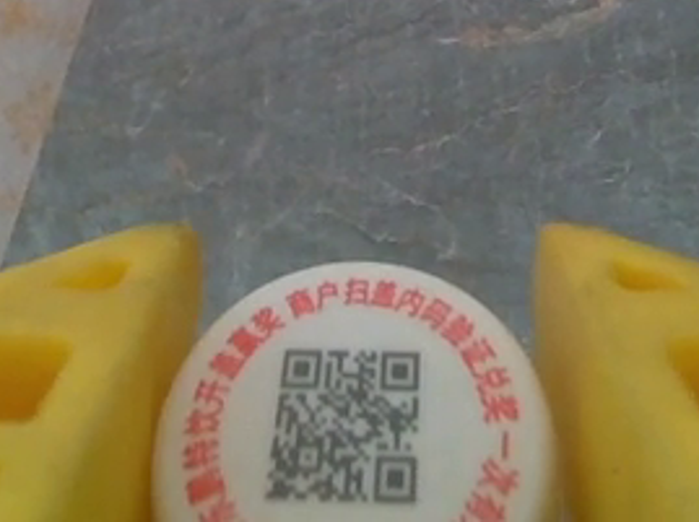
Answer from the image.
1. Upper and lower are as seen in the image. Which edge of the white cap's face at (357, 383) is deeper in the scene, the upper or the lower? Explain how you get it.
Normal (right, down, forward): [-0.03, -0.53, -0.85]
Result: Upper.
